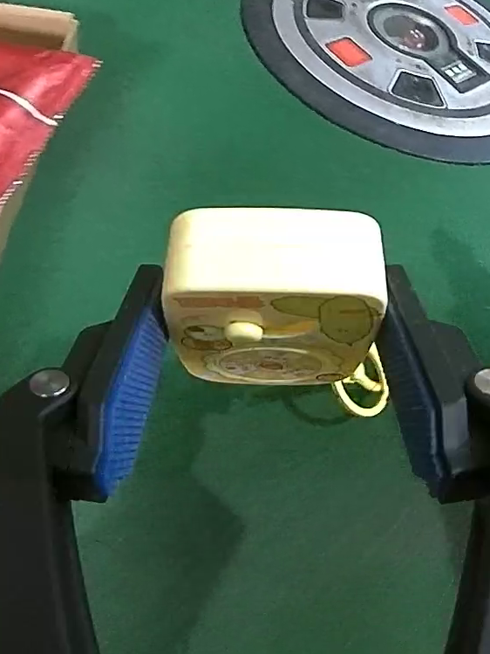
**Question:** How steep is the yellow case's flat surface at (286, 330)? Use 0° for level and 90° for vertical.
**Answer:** 86 degrees

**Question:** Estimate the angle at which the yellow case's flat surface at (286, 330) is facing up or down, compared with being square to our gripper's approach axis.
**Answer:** down by 28 degrees

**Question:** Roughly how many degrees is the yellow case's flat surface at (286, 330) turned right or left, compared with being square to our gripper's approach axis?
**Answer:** left by 1 degree

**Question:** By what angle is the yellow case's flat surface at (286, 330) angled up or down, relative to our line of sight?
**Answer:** down by 63 degrees

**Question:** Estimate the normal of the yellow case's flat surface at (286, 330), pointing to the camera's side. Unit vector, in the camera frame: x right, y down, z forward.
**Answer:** [-0.05, 0.89, -0.45]

